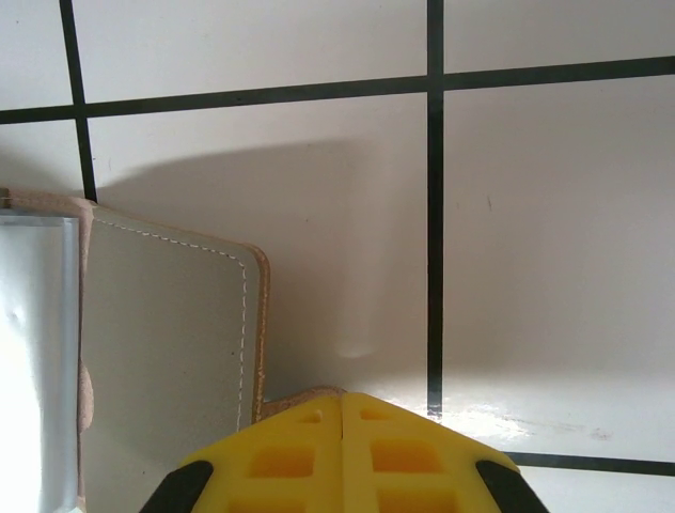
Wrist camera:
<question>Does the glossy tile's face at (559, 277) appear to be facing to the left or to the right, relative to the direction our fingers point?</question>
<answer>left</answer>
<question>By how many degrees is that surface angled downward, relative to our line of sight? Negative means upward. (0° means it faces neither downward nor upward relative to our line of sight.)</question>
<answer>12</answer>
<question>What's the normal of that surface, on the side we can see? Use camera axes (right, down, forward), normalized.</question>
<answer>[-0.16, 0.16, -0.98]</answer>
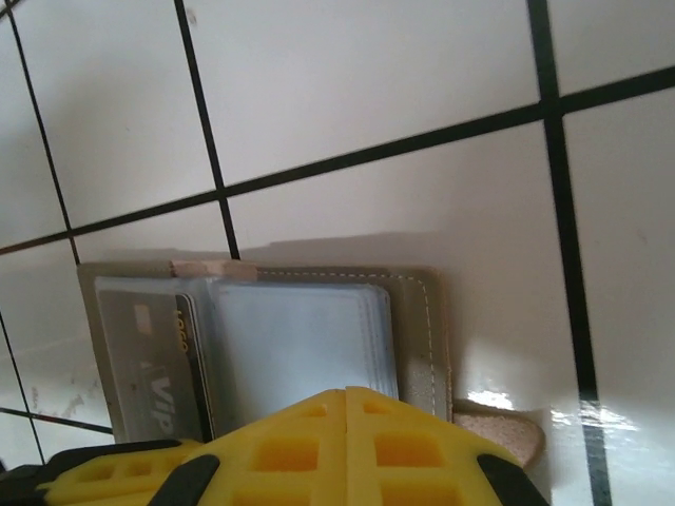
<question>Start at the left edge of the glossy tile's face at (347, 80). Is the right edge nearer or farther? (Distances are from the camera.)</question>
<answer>nearer</answer>
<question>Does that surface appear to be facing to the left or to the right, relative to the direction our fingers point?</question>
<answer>left</answer>
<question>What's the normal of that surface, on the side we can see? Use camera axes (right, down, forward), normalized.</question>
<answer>[-0.49, 0.19, -0.85]</answer>
